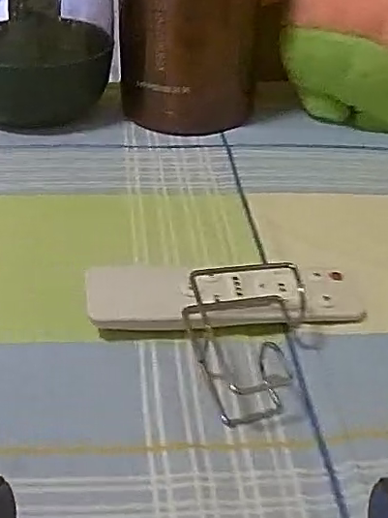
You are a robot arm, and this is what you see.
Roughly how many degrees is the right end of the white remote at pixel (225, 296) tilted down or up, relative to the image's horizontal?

2 degrees up

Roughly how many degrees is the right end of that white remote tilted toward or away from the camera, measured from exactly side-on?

15 degrees away

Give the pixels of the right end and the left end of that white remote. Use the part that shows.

(364, 291) and (85, 300)

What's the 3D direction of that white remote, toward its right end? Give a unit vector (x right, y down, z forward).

[0.98, -0.02, 0.20]

